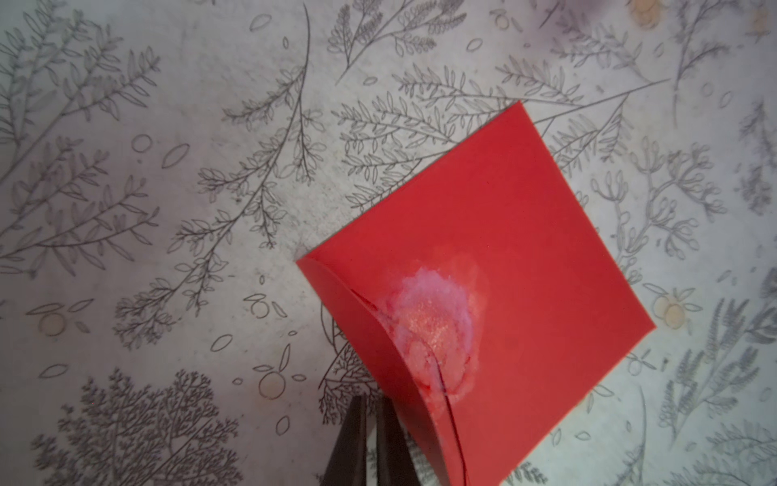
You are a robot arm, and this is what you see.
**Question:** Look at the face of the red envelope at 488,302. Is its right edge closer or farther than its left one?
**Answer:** farther

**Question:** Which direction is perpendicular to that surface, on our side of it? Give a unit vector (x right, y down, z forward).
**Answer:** [0.19, -0.06, -0.98]

